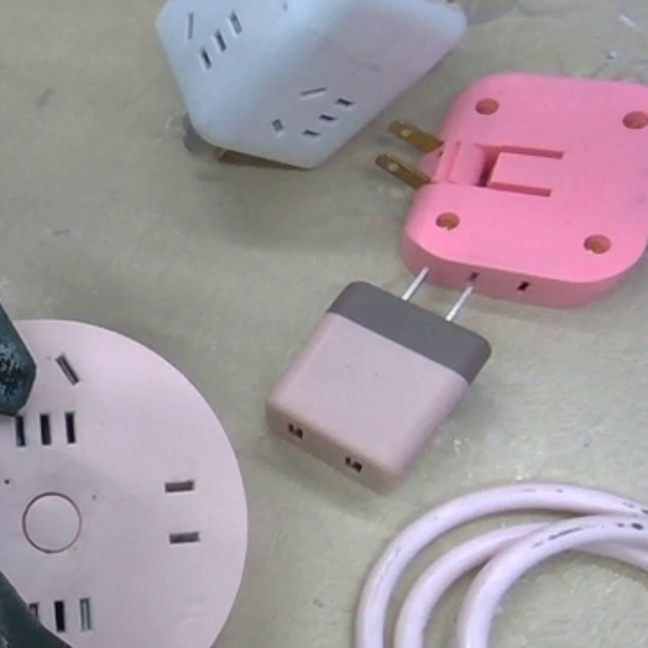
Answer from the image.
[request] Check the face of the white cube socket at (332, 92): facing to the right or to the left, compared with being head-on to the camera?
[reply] to the right
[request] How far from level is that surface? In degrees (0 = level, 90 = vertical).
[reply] 90°
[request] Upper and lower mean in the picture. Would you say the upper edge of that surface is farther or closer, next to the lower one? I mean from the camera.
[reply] closer
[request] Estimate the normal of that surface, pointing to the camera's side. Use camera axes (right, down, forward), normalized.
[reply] (0.35, 0.86, -0.38)
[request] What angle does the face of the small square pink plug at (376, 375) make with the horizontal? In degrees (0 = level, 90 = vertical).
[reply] 3°
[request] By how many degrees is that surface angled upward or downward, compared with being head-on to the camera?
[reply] upward by 20°
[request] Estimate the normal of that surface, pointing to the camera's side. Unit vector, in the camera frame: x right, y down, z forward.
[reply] (0.01, -0.40, -0.92)
